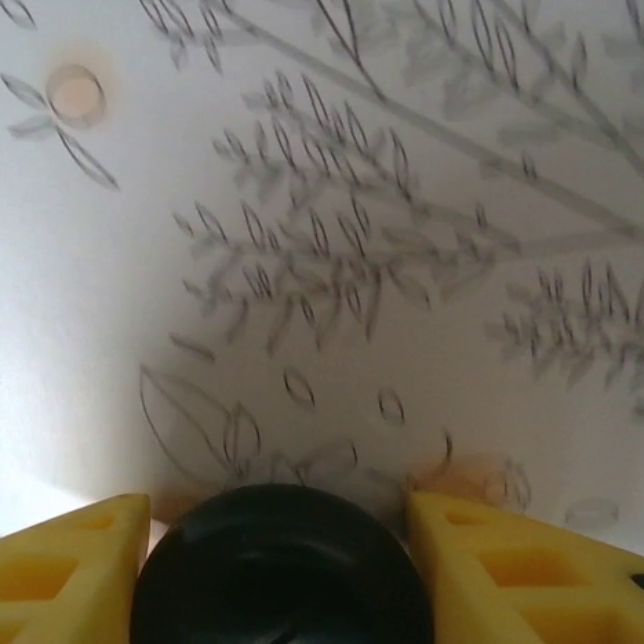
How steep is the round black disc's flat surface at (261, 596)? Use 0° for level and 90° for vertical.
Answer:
16°
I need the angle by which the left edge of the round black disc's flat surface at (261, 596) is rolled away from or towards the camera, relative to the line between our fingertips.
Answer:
7° away
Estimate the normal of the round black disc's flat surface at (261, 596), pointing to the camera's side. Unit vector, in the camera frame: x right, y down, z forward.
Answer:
(-0.03, 0.02, -1.00)
